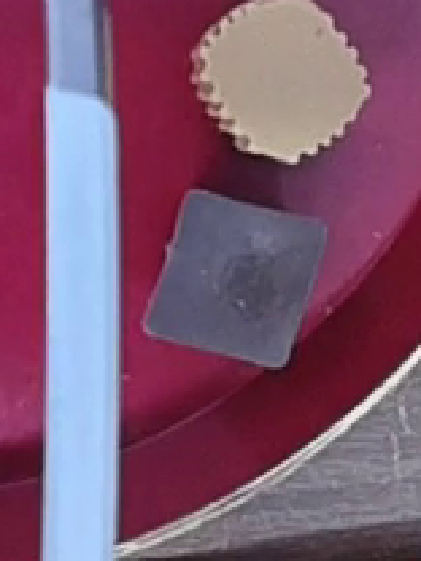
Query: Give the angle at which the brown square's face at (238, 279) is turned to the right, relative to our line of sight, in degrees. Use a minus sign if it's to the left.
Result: 10
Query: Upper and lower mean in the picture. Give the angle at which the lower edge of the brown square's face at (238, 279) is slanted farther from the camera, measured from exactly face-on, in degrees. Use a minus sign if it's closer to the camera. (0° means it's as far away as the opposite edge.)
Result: 11
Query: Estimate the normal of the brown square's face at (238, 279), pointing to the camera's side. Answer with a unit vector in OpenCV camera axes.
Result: [0.14, 0.19, -0.97]
